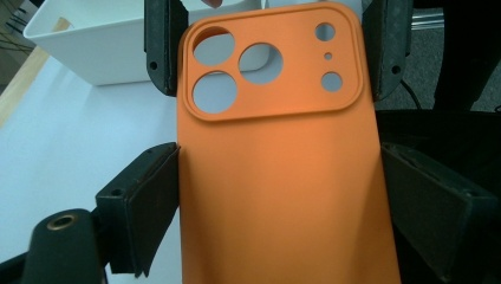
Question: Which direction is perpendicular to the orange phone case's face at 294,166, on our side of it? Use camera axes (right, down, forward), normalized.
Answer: (-0.06, -0.17, -0.98)

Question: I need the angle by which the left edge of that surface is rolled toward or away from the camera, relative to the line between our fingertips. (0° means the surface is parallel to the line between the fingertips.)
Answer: 3 degrees away.

